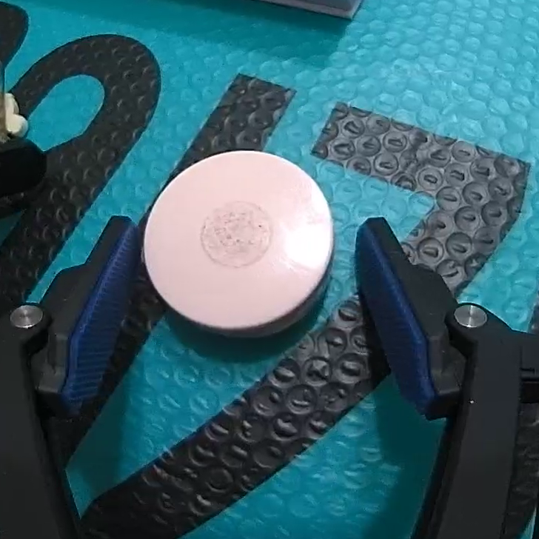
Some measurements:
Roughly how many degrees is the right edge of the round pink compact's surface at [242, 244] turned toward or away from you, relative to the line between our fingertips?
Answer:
8° toward me
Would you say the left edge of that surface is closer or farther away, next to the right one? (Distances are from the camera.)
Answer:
Farther away
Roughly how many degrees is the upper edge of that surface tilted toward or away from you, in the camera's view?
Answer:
20° away from me
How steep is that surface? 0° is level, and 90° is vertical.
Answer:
3°
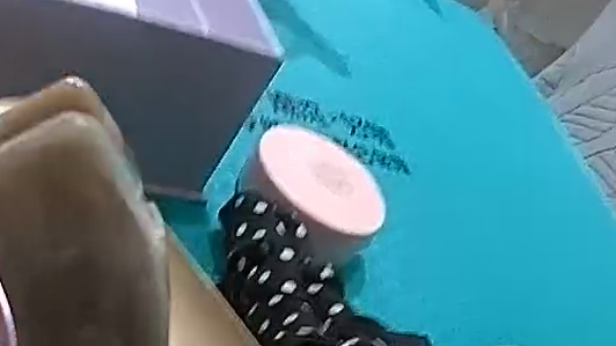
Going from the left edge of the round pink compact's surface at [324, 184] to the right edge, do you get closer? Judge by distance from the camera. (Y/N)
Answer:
N
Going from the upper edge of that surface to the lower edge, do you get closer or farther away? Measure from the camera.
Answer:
Closer
